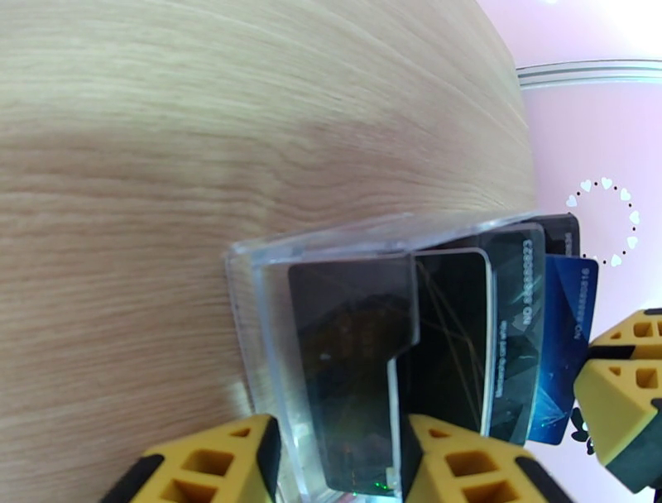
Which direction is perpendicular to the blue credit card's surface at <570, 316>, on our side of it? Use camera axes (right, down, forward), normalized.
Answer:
(-0.67, 0.12, -0.74)
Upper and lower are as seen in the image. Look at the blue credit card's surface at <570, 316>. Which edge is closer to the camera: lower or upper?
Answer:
the upper edge
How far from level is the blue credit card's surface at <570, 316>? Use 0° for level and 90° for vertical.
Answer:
90°
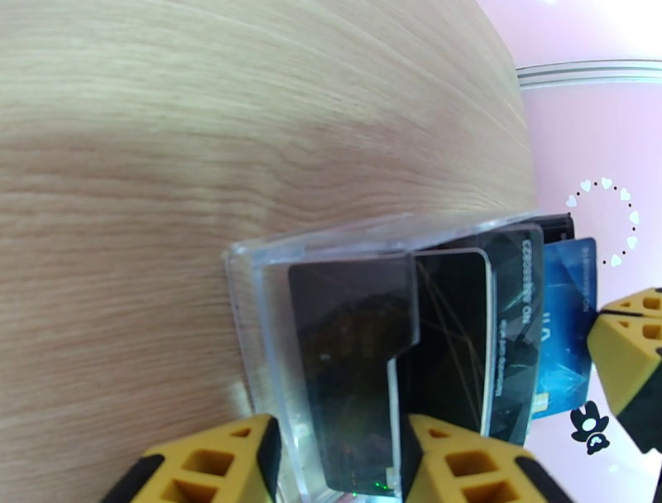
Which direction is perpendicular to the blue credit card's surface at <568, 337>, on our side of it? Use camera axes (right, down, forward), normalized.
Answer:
(-0.32, 0.10, -0.94)
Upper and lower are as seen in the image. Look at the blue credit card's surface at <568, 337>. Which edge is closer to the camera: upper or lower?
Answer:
the upper edge
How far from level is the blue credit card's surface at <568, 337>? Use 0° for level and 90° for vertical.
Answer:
67°
